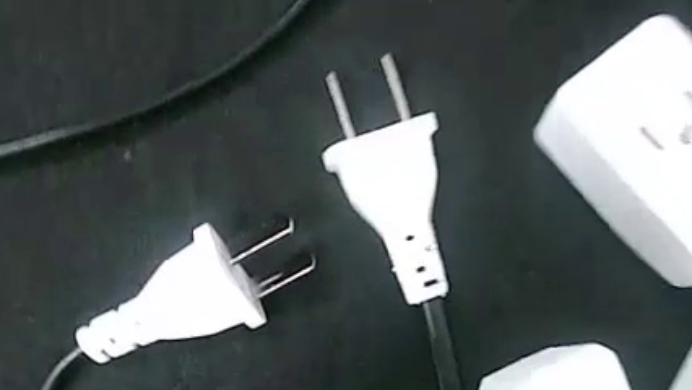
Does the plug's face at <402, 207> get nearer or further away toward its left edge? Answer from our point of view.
Nearer.

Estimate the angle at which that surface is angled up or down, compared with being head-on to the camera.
4 degrees down.

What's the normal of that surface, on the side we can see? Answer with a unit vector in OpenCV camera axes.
x=0.13, y=0.05, z=-0.99

